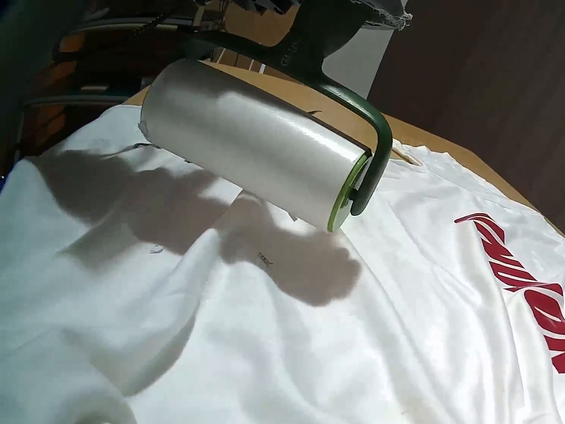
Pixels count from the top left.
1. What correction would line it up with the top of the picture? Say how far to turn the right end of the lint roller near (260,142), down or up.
turn it 28 deg up
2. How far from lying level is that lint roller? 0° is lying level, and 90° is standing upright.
7 deg
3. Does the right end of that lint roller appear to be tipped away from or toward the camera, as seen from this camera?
toward the camera
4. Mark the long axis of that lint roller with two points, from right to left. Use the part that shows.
(365,203) and (149,87)
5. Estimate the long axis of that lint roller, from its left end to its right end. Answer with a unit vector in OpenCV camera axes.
(0.84, 0.46, -0.29)
